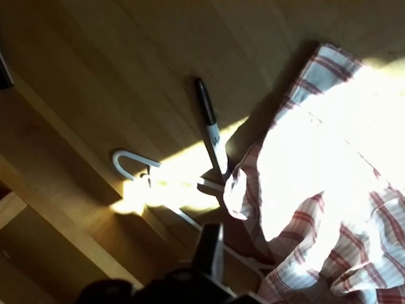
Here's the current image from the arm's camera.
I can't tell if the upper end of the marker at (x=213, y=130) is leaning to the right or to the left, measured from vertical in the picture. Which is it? left
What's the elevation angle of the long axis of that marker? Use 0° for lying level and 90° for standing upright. 1°
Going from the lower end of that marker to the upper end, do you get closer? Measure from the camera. yes
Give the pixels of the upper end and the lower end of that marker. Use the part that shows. (x=198, y=77) and (x=227, y=179)
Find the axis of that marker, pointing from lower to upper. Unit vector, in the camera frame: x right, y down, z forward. x=-0.26, y=-0.82, z=-0.51
